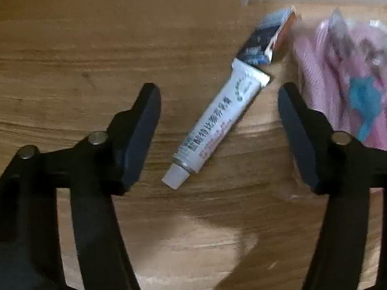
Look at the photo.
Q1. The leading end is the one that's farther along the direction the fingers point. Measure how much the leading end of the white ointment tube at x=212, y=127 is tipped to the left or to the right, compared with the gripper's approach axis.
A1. To the right by 35°.

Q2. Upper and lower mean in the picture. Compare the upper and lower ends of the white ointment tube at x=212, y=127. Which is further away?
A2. The upper end.

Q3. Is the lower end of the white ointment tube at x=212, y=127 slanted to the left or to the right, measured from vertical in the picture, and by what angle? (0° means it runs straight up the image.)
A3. To the left by 35°.

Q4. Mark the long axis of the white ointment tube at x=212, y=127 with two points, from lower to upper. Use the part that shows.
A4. x=168, y=186 and x=253, y=66

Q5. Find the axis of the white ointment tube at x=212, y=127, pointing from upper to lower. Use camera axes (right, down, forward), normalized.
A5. x=-0.56, y=0.79, z=-0.25

